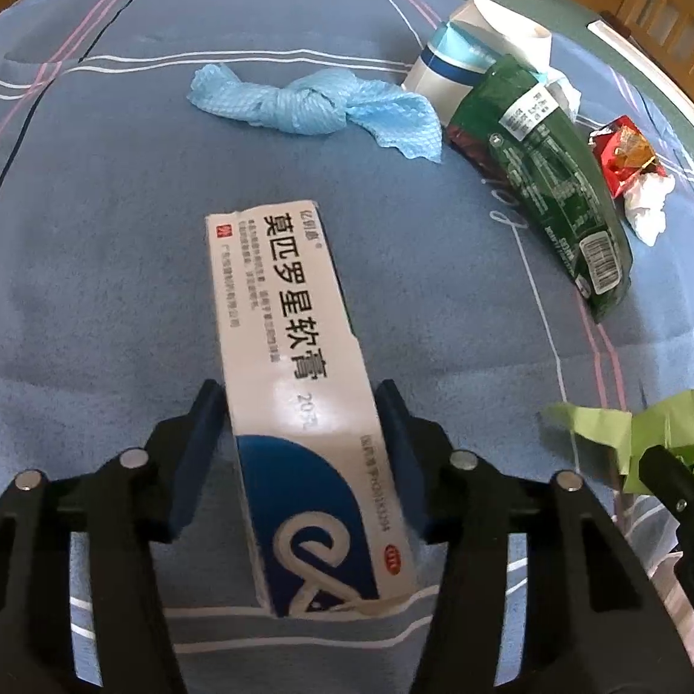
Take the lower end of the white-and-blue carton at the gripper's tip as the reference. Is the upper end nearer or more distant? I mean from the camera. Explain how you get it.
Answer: Ends: upper (263,203); lower (347,625)
Axis, lower to upper (right, down, forward): x=-0.24, y=-0.91, z=0.33
Result: More distant.
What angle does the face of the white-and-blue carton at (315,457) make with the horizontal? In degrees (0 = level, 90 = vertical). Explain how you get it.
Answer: Normal (right, down, forward): x=0.12, y=-0.36, z=-0.93
Up: x=0.21, y=-0.30, z=-0.93
Result: 6 degrees.
